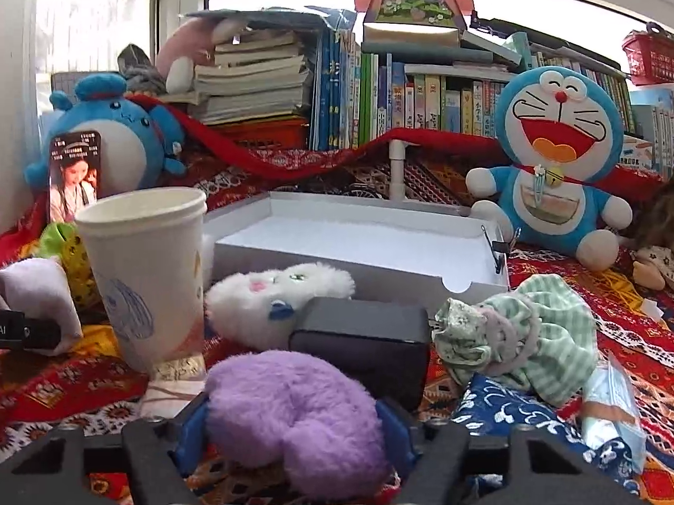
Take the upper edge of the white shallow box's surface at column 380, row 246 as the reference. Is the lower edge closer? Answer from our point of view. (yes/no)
Yes
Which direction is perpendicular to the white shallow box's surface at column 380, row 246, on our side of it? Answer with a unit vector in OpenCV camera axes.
[0.00, -0.94, -0.33]
